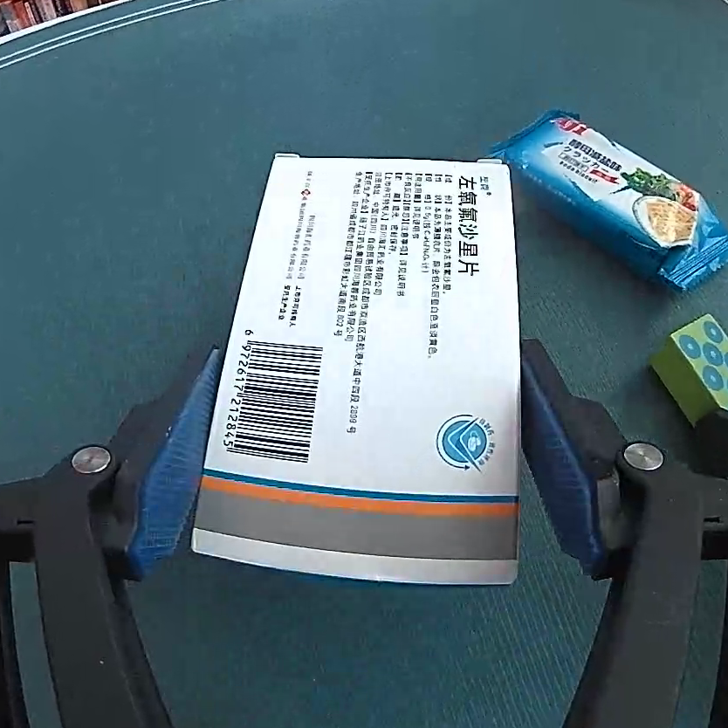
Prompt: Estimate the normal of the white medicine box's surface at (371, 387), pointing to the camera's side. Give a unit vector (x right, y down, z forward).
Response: x=-0.05, y=-0.32, z=-0.95

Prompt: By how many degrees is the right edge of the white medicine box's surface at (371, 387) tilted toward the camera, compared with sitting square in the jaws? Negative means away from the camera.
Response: 3

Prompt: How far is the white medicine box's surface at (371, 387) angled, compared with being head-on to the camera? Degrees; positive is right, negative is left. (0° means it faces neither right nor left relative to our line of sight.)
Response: -2

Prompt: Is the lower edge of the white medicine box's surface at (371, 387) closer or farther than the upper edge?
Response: Closer.

